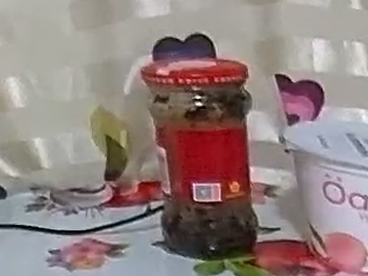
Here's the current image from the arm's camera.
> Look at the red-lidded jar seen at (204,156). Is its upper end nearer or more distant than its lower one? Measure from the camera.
nearer
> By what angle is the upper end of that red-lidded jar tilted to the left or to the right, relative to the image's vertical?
4° to the left
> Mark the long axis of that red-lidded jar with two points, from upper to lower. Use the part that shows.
(196,57) and (208,257)
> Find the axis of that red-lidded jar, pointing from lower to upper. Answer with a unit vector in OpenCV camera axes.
x=-0.04, y=-0.96, z=-0.27
